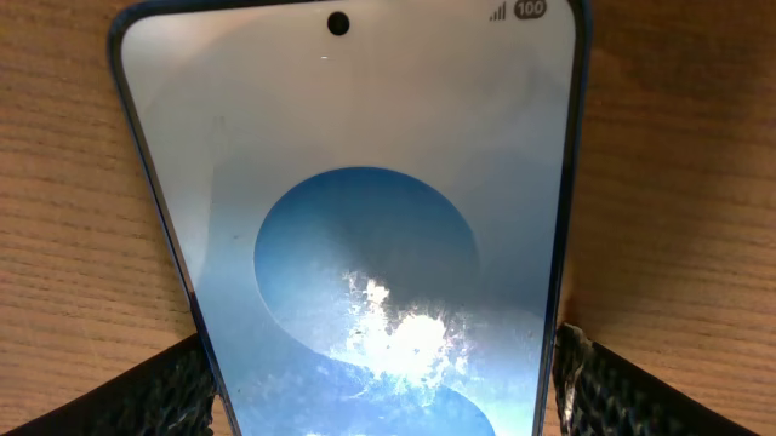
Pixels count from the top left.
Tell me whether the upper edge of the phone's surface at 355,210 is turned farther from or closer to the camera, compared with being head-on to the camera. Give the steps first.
Normal (right, down, forward): [-0.03, 0.35, -0.94]
Result: Closer
